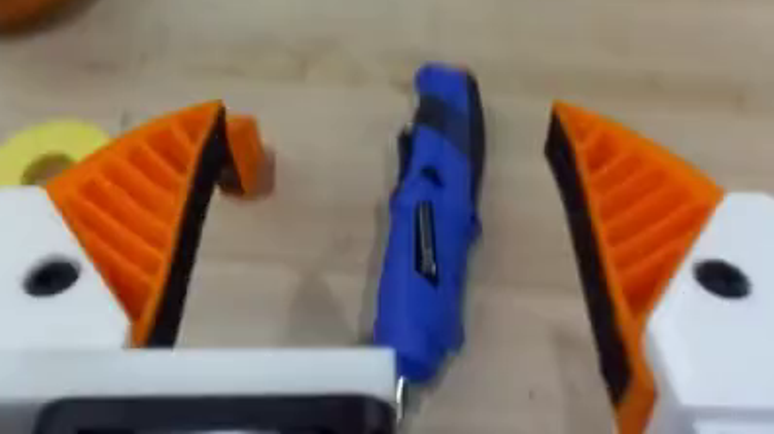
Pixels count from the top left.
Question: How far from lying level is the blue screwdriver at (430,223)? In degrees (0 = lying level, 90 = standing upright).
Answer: 2°

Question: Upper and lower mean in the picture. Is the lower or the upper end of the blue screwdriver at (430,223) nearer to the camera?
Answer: lower

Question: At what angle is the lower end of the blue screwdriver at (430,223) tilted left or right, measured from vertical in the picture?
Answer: left by 8°

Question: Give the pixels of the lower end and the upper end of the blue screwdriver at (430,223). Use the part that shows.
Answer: (408,395) and (451,65)

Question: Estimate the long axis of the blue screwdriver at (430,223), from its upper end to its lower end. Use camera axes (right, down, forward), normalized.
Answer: (-0.16, 0.89, -0.43)

